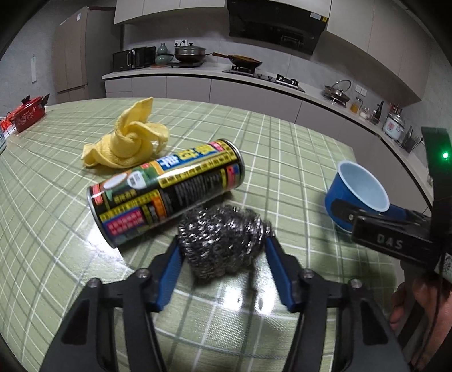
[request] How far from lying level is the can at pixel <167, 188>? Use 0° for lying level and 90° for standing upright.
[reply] 3 degrees
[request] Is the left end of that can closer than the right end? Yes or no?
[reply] Yes
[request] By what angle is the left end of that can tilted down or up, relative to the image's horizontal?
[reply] 25 degrees down
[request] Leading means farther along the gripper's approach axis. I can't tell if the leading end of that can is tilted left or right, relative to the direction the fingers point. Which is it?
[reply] Right
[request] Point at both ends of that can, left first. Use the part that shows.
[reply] <96, 224> and <242, 157>
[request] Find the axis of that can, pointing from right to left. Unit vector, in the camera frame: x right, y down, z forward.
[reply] (-0.78, 0.39, -0.50)
